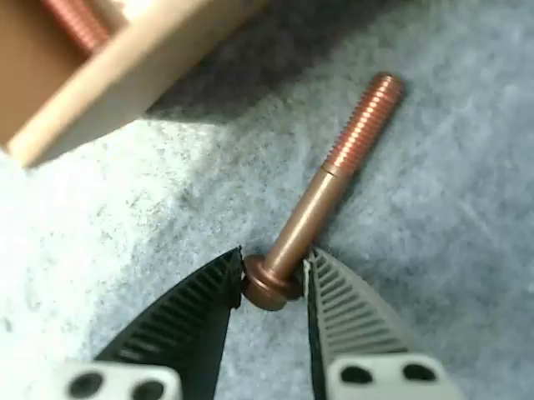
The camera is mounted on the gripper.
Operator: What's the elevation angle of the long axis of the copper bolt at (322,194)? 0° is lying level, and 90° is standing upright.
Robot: 8°
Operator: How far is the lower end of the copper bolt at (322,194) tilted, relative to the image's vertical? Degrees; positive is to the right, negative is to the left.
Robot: -31
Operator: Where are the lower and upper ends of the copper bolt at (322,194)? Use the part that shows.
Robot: (255,304) and (394,76)
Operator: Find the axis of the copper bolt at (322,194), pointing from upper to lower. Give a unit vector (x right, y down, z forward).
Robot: (-0.49, 0.85, 0.21)
